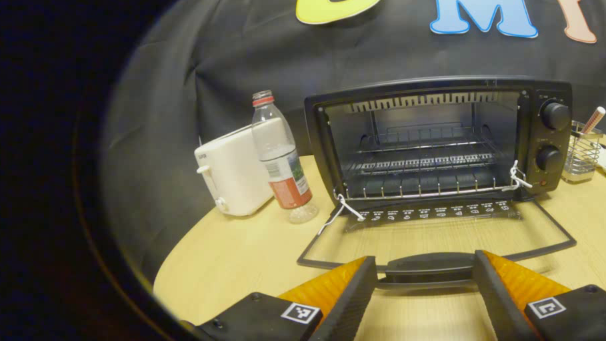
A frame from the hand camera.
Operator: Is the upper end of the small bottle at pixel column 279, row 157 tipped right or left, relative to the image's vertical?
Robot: Left
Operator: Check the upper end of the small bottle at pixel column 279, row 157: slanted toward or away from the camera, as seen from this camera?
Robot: Toward
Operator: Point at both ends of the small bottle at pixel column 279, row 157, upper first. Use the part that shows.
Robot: column 264, row 90 and column 305, row 221
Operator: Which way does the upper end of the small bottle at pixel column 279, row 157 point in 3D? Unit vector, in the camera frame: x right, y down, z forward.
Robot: (-0.29, -0.92, -0.25)
